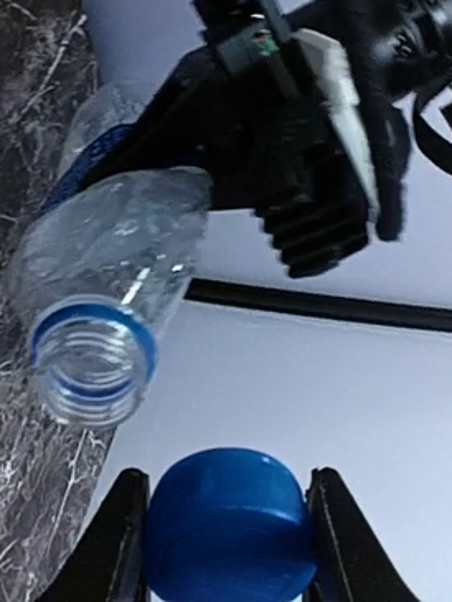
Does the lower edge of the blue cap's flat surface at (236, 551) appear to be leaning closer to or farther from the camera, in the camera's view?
Farther from the camera.

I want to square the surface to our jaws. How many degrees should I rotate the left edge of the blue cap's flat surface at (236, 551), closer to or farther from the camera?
Turn it farther from the camera by 3°.

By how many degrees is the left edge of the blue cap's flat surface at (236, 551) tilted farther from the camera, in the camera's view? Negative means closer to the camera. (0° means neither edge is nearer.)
-4

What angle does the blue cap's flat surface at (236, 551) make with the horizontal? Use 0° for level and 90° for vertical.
74°.

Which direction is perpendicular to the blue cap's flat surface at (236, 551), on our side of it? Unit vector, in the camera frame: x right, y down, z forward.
(0.04, 0.22, -0.97)

